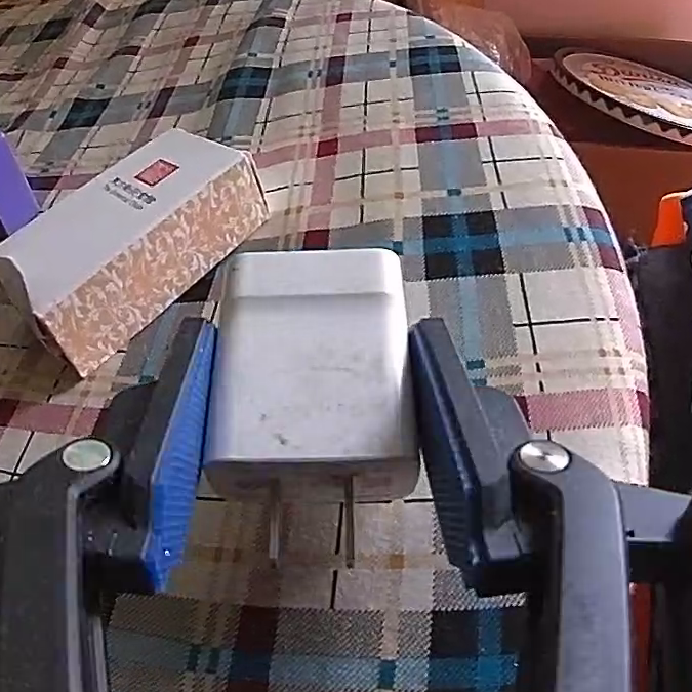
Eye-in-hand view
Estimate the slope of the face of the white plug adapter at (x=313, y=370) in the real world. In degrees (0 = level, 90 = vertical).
11 deg.
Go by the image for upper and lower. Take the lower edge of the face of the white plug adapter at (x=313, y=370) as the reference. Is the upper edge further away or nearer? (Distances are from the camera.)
Further away.
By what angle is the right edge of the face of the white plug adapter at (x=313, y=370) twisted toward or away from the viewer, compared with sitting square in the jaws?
Toward the viewer by 2 deg.
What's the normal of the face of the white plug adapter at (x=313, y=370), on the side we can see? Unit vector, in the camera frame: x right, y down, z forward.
(0.01, -0.53, -0.85)
